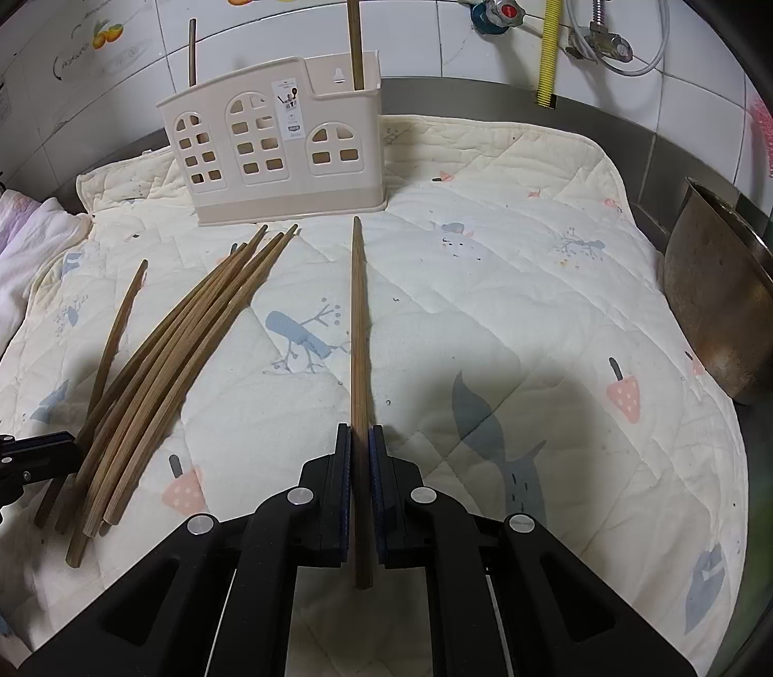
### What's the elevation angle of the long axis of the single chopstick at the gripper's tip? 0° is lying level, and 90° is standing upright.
1 deg.

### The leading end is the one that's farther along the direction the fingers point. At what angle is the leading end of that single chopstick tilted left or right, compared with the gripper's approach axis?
0 deg.

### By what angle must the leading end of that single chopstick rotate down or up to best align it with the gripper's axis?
Turn it down by 36 deg.

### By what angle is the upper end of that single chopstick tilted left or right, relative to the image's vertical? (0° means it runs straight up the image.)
Left by 1 deg.

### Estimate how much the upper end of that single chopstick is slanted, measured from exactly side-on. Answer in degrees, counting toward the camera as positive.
-45

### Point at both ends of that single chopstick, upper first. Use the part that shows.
(358, 217) and (362, 589)

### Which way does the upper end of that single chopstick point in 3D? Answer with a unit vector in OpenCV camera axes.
x=-0.06, y=-0.74, z=0.67

